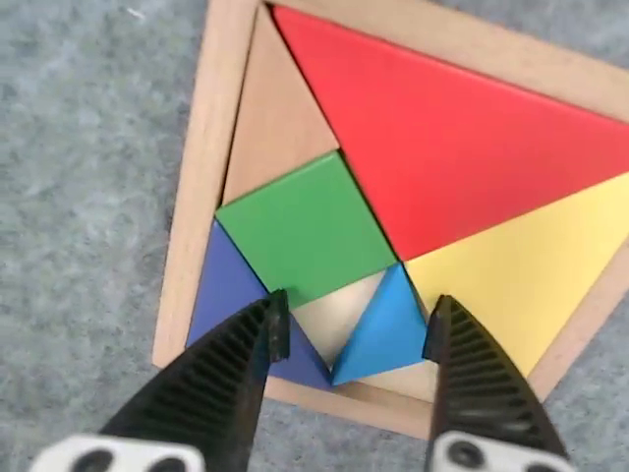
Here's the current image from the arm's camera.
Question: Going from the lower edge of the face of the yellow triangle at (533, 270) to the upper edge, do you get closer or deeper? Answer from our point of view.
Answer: Closer.

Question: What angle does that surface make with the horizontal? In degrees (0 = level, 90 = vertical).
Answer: 4 deg.

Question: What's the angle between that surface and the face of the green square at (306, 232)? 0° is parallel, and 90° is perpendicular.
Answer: 2 deg.

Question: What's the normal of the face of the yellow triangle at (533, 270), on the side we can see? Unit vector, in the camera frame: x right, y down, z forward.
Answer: (-0.05, 0.47, -0.88)

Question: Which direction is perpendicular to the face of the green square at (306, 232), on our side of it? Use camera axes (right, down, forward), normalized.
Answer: (-0.02, 0.49, -0.87)

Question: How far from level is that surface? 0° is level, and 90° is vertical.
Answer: 2 deg.

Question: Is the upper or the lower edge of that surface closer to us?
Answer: The upper edge.

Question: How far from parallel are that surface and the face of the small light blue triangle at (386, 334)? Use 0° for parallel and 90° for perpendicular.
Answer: 5 deg.

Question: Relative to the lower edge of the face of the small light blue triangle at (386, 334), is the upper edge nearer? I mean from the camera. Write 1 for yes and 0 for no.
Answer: 1

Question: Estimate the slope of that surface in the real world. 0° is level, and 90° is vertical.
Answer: 7 deg.

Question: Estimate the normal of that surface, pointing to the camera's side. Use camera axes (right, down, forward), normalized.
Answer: (-0.09, 0.44, -0.89)

